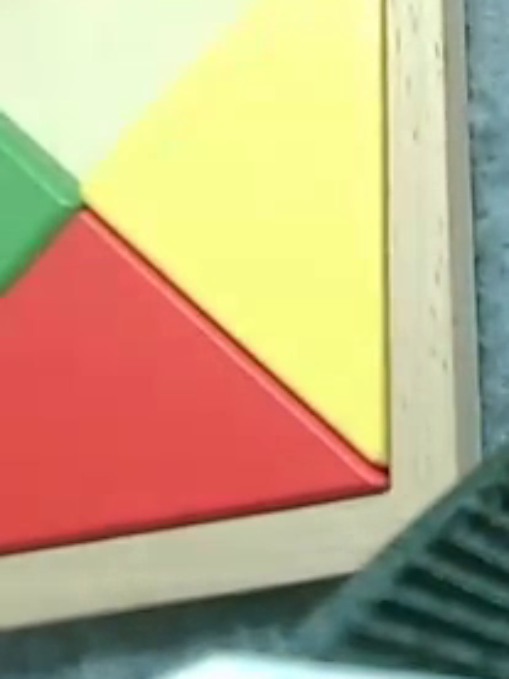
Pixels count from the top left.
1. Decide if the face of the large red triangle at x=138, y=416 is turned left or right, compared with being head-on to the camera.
Left.
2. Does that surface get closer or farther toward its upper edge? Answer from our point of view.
Farther.
